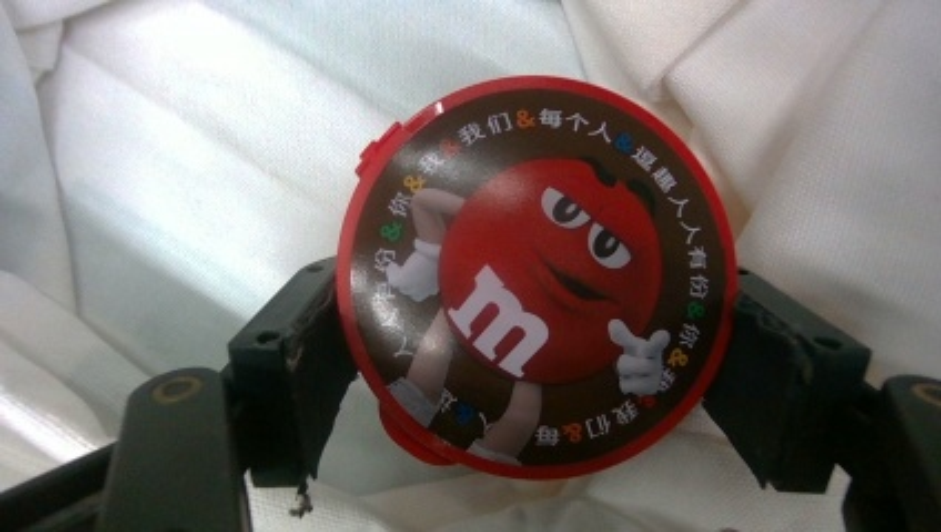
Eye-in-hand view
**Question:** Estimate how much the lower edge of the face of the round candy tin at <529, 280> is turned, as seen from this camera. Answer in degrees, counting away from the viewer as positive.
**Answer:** 1

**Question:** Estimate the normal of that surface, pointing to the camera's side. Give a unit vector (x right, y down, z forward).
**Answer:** (0.02, -0.01, -1.00)

